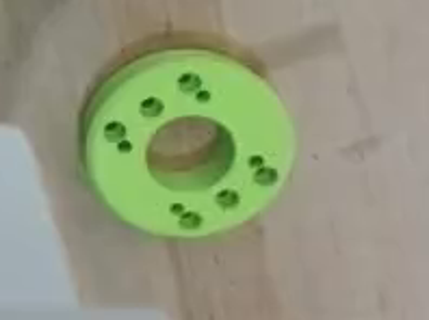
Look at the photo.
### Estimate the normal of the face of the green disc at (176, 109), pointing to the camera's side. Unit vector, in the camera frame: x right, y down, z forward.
(0.26, 0.45, -0.86)

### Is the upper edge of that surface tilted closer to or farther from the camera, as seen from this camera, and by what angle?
closer by 24 deg

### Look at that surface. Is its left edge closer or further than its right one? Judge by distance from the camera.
closer

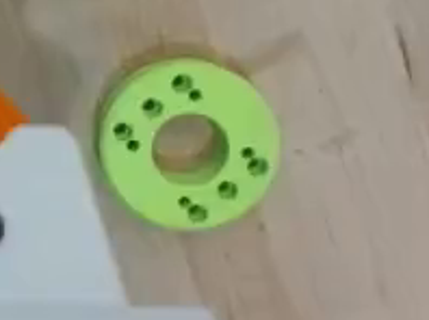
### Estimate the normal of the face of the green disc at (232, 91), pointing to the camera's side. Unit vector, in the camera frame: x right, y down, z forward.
(0.27, 0.30, -0.92)

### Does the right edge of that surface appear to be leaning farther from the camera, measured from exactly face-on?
yep

